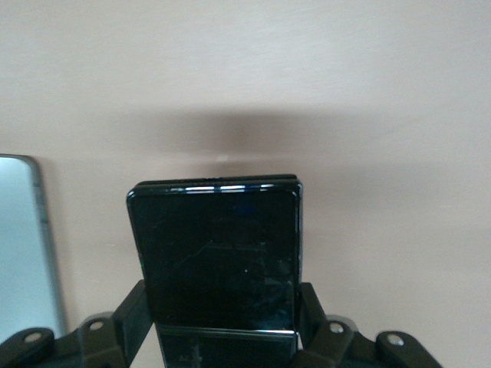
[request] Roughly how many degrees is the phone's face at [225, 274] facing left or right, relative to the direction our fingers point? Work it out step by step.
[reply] Normal (right, down, forward): (-0.06, 0.34, -0.94)
Fingers: (0.00, -0.11, 0.99)
Result: 4° left
